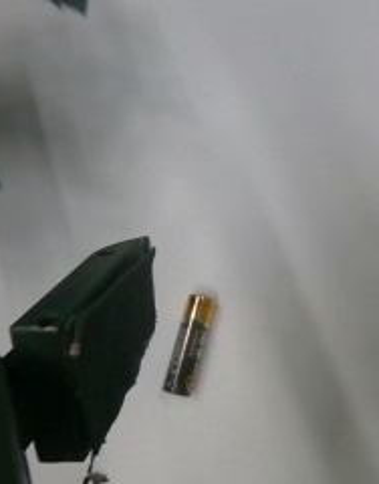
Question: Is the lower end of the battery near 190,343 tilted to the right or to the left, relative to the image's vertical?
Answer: left

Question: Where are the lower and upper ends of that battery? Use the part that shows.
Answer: 176,394 and 203,295

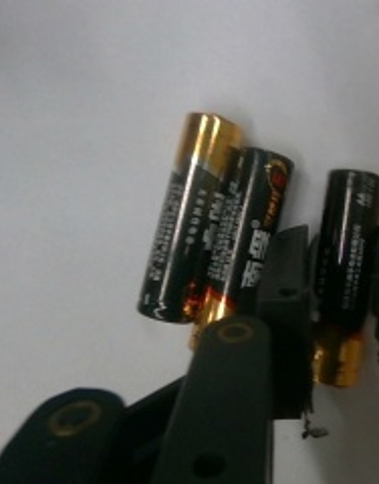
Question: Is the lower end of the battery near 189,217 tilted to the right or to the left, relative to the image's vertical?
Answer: left

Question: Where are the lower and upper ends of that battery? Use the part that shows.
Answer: 160,320 and 219,116

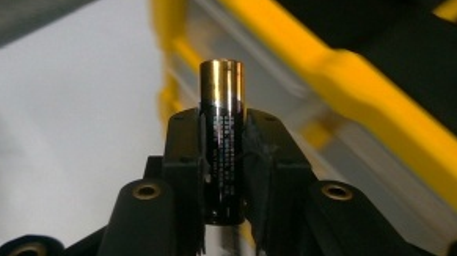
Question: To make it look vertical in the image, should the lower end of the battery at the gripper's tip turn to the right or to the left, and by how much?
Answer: 0°

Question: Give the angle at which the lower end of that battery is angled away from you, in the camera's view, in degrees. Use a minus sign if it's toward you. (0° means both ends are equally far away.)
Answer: 5

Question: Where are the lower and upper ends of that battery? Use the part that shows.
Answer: 224,225 and 224,60

